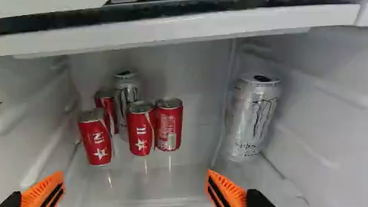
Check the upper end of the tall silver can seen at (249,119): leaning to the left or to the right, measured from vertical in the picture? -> Right.
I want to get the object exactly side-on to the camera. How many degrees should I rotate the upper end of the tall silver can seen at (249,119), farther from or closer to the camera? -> Turn it 24° farther from the camera.
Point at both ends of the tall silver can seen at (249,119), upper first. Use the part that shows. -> (264,73) and (235,161)
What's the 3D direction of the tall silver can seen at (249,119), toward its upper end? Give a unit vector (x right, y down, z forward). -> (0.09, -0.93, -0.36)
